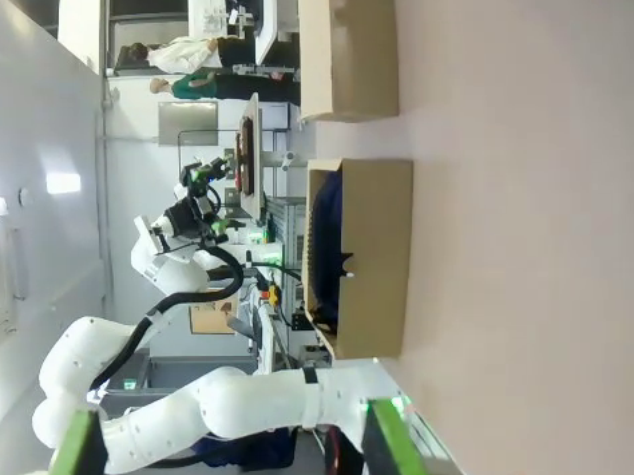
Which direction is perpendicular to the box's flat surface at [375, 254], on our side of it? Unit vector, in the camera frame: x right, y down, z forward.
x=0.22, y=0.17, z=-0.96
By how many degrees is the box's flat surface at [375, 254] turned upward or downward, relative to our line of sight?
13° down
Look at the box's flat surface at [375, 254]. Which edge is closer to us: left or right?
left
